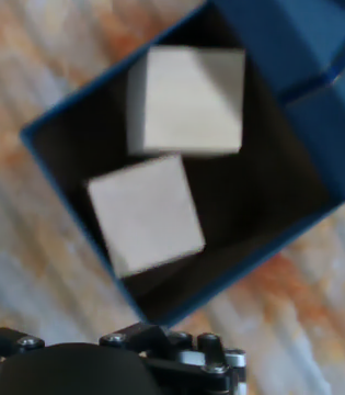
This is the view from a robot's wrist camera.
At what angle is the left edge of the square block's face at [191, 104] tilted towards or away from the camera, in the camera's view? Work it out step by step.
Normal (right, down, forward): [0.27, 0.03, -0.96]
Result: towards the camera by 18 degrees
